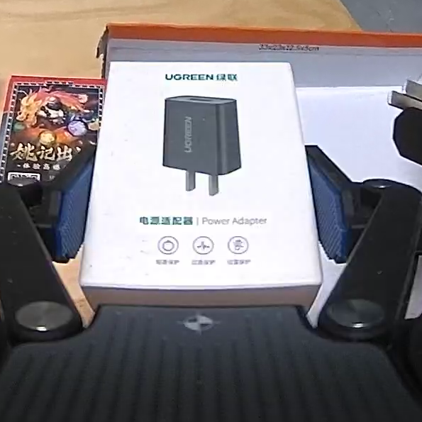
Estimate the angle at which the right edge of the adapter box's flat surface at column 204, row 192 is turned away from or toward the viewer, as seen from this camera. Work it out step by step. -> Normal (right, down, forward): (-0.01, -0.63, -0.78)
Result: 1° toward the viewer
